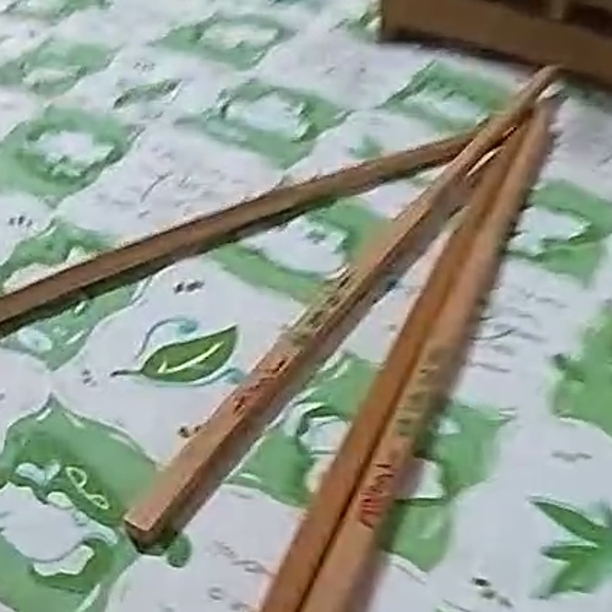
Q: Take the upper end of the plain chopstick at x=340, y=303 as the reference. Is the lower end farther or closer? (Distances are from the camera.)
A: Closer.
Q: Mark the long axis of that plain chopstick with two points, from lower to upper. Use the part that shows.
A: x=136, y=544 and x=556, y=71
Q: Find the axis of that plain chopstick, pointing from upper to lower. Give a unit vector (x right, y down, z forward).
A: [-0.51, 0.55, -0.66]
